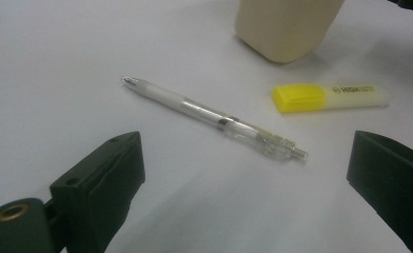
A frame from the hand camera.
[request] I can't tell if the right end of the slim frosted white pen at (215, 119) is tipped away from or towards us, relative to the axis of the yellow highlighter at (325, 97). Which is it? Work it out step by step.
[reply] Ends: right (305, 159); left (122, 77)
Axis, left to right (right, down, forward): (0.90, 0.41, -0.18)
Other ends: right (390, 95); left (272, 99)
Other axis, left to right: (0.98, -0.06, 0.18)
Result: towards
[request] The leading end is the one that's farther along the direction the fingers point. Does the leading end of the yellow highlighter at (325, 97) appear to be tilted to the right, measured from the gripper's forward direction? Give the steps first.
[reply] Ends: right (390, 95); left (272, 99)
Axis, left to right (right, down, forward): (0.98, -0.06, 0.18)
Fingers: (0.07, -0.32, 0.95)
Result: yes
